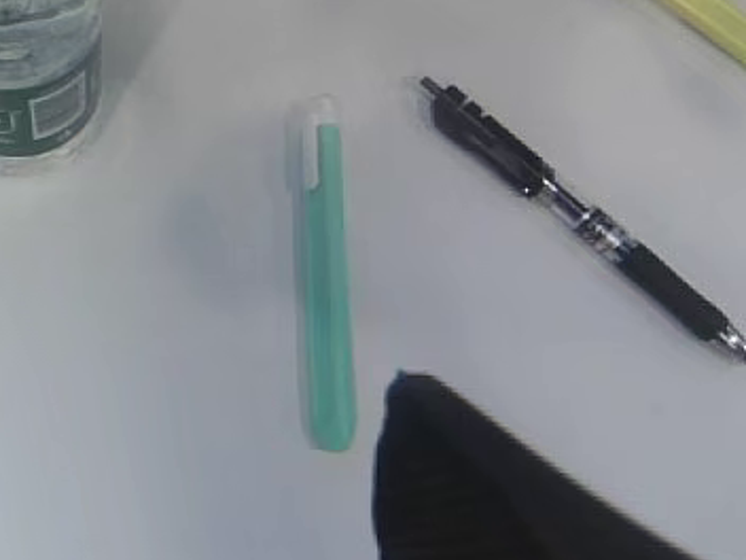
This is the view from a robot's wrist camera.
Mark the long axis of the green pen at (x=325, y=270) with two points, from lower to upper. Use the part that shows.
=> (x=333, y=450) and (x=318, y=96)
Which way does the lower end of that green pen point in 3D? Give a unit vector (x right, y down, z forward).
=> x=0.04, y=0.97, z=-0.25
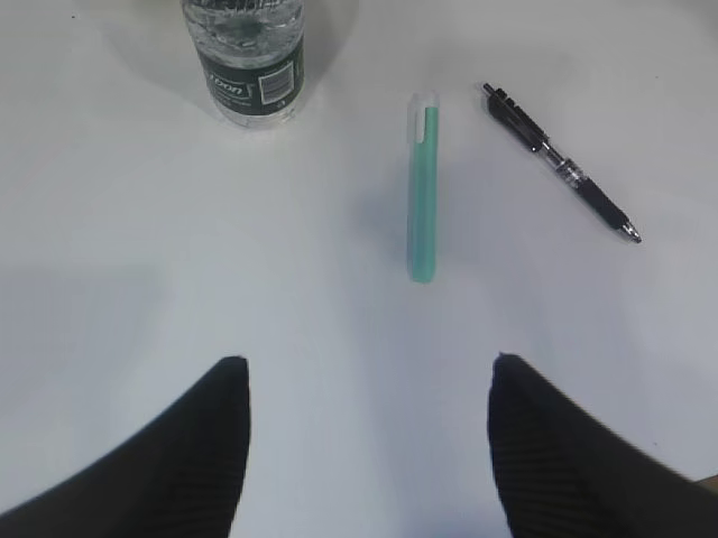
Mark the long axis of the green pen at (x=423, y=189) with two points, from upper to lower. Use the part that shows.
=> (x=426, y=92) and (x=421, y=283)
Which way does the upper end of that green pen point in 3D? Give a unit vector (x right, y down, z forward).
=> x=0.05, y=-0.98, z=0.17
